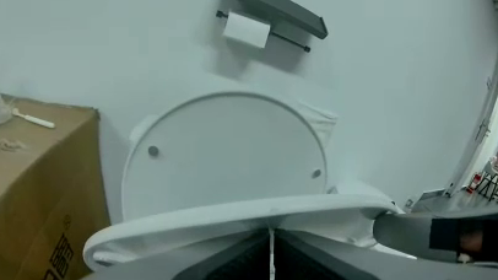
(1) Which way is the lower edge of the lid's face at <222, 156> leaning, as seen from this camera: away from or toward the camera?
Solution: Away
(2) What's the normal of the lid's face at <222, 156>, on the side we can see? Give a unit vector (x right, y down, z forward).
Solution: (0.24, 0.29, -0.93)
